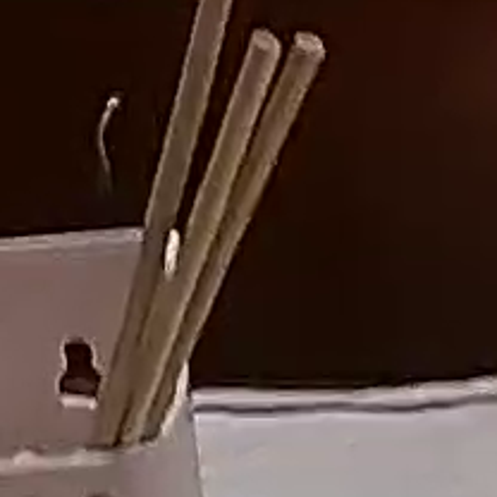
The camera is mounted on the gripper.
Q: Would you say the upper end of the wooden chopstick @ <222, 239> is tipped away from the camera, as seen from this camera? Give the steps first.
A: Ends: upper <311, 33>; lower <132, 446>
Axis, lower to upper (right, down, forward): x=0.32, y=-0.70, z=-0.64
Result: No
